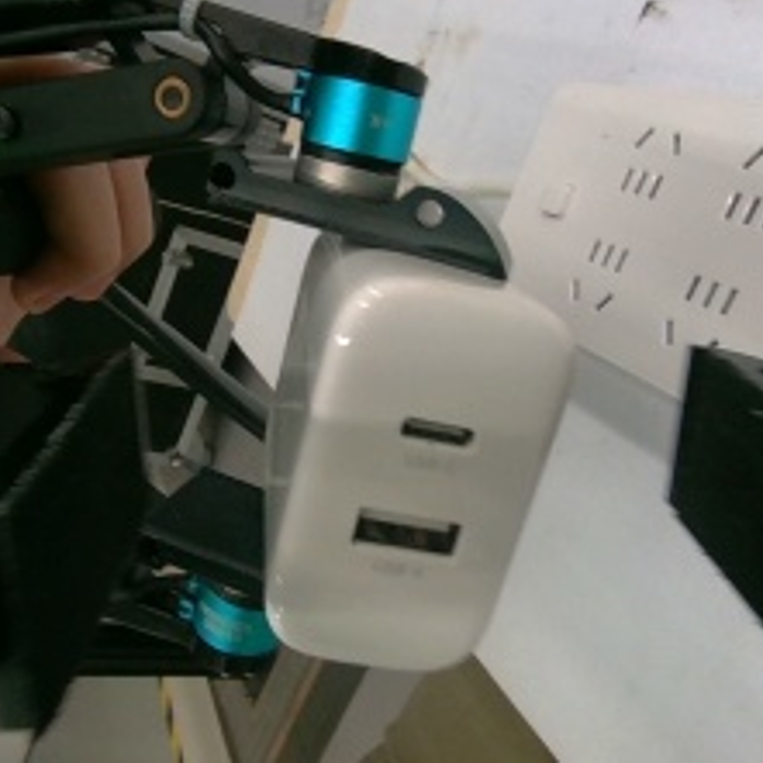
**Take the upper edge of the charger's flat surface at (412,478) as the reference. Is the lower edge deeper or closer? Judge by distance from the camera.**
deeper

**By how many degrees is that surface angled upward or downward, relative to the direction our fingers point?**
0°

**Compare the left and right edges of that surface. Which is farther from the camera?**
right

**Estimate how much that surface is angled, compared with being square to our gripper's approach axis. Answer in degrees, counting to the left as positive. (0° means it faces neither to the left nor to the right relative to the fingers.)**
-3

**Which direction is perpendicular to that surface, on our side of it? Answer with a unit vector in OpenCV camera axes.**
x=0.12, y=0.35, z=-0.93

